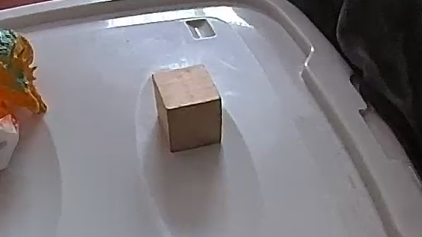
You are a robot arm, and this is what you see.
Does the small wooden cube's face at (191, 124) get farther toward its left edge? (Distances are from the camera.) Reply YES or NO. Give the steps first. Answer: Normal (right, down, forward): (0.33, 0.59, -0.74)
Result: NO
